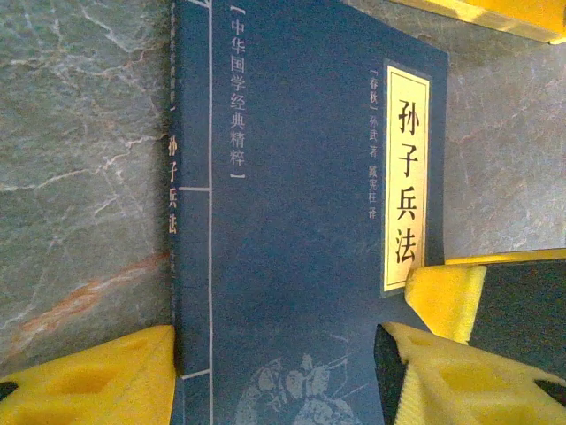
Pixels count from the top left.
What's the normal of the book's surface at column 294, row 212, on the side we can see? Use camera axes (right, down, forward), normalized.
(0.60, 0.02, -0.80)
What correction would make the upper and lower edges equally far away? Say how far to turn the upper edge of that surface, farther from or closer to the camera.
turn it farther from the camera by 2 degrees
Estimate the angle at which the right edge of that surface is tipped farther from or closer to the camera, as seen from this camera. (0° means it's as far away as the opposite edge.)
farther from the camera by 39 degrees
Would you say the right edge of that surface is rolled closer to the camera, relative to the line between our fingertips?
no
